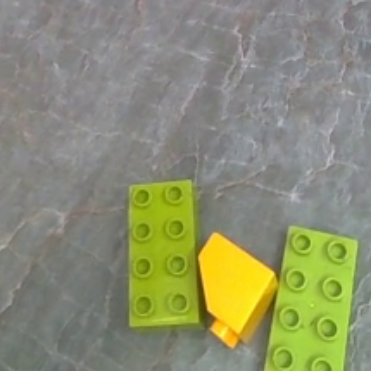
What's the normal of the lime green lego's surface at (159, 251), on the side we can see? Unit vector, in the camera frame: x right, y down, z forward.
(-0.19, -0.30, -0.93)
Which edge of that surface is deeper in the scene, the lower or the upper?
the upper edge
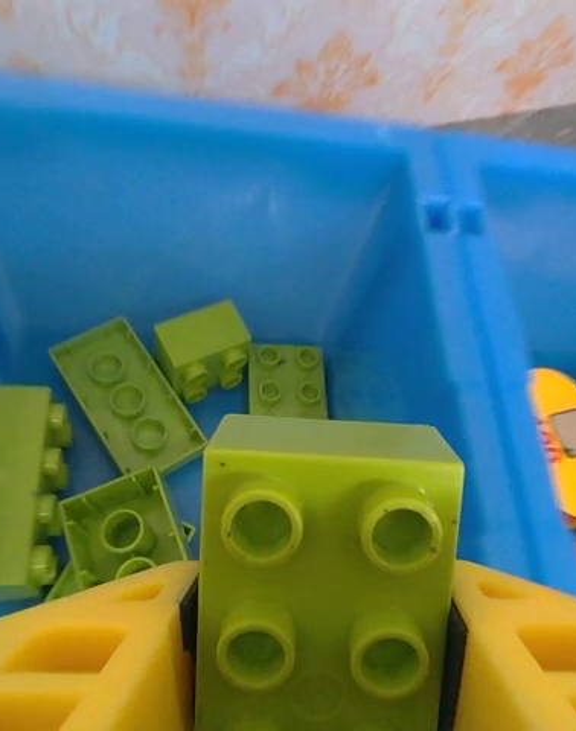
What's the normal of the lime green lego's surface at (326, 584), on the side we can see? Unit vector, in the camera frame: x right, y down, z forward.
(-0.03, 0.14, -0.99)
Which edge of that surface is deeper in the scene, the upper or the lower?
the lower edge
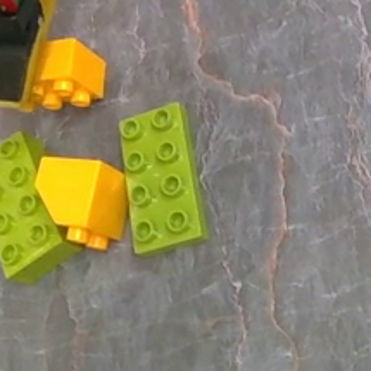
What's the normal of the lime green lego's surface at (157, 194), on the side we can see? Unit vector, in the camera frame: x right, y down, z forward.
(-0.39, -0.25, -0.89)
